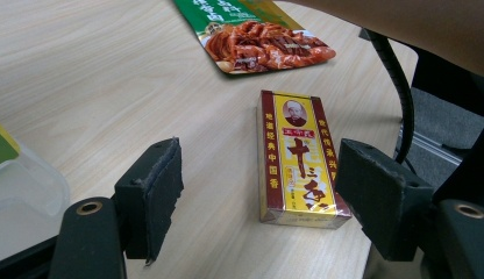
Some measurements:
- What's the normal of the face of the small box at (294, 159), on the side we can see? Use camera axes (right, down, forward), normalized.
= x=0.16, y=-0.63, z=-0.76
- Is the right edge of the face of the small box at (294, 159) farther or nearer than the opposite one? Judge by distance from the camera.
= Farther.
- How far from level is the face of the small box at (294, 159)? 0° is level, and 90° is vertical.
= 1°.
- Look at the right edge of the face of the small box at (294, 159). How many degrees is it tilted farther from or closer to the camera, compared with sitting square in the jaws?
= Farther by 8°.
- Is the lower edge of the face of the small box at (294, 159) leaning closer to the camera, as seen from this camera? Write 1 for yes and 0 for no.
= 1
